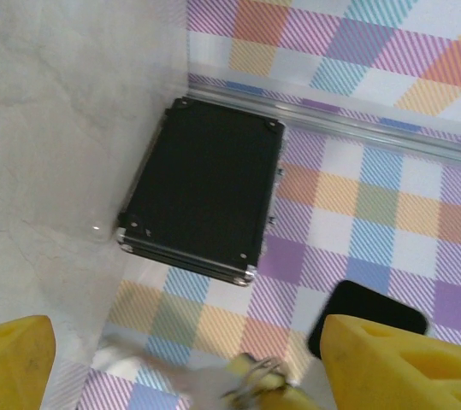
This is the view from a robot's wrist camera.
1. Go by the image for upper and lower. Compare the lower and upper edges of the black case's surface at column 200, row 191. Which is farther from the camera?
The upper edge.
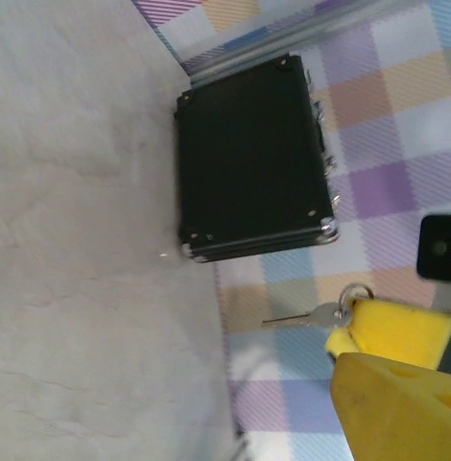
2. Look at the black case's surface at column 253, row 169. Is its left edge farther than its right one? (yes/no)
Yes.
